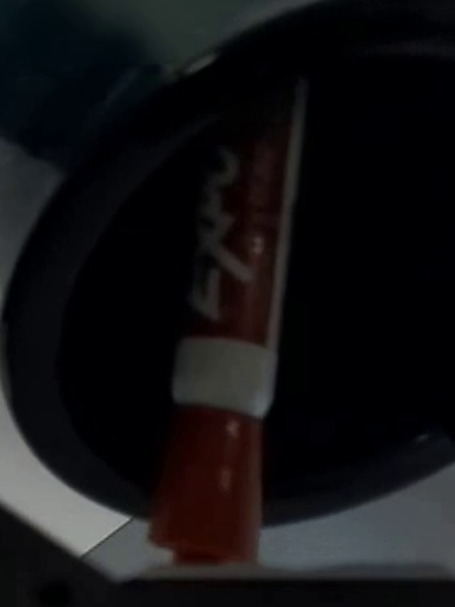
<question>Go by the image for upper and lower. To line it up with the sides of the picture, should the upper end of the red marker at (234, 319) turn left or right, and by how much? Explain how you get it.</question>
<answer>Ends: upper (268, 79); lower (200, 566)
Result: turn it left by 8°</answer>
